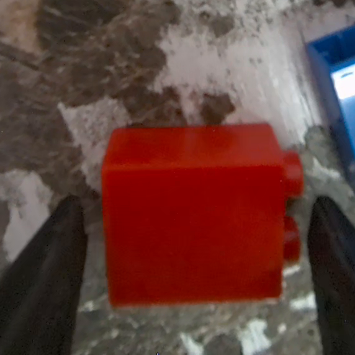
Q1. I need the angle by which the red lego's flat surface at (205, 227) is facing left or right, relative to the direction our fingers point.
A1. 0 deg.

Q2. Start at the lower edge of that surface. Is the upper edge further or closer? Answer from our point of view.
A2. Closer.

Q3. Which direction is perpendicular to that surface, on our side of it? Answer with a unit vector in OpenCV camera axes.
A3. [-0.02, 0.56, -0.83]

